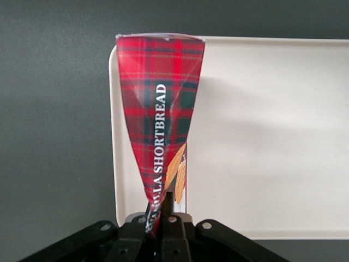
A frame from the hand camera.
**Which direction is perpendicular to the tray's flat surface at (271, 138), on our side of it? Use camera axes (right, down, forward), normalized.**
(0.01, 0.19, -0.98)

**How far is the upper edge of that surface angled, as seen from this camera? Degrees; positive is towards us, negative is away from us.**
14

